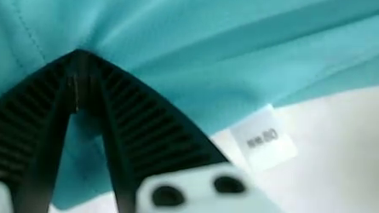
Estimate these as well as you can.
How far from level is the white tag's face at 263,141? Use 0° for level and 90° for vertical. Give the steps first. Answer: Normal (right, down, forward): (0.16, 0.56, -0.81)
Up: (0.16, 0.56, -0.81)
Result: 0°
